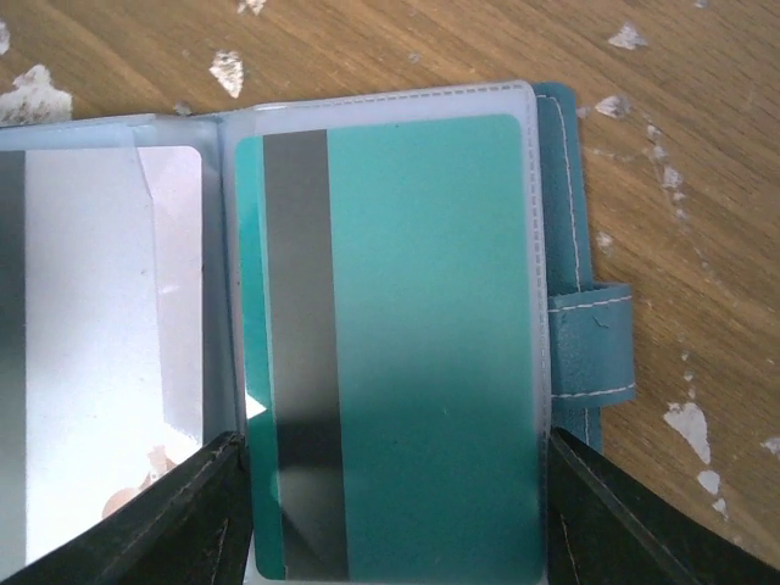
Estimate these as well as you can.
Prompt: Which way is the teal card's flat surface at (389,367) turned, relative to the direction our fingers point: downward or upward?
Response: up

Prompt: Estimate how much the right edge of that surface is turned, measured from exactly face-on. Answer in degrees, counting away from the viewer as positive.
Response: -6

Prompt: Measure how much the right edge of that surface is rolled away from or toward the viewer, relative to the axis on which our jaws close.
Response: toward by 5°

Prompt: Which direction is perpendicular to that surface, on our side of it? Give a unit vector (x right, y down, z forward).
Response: [-0.10, -0.01, -1.00]

